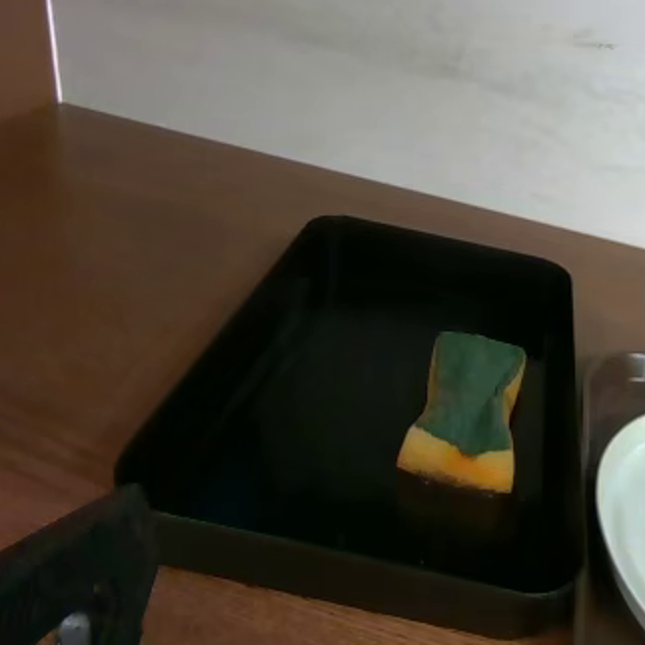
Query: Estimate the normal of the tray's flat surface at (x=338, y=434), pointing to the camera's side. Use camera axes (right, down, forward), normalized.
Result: (0.06, -0.82, -0.57)
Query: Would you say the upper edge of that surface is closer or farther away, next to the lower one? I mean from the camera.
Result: Farther away.
